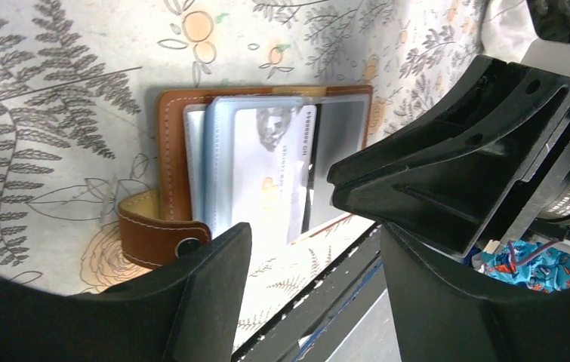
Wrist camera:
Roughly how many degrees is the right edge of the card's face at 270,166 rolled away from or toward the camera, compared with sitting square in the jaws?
49 degrees away from the camera
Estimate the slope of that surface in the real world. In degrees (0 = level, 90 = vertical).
2 degrees
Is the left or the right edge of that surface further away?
the right edge
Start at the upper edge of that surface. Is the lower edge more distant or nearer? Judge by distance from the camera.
more distant
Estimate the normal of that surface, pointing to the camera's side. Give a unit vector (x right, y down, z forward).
x=0.69, y=0.35, z=-0.63
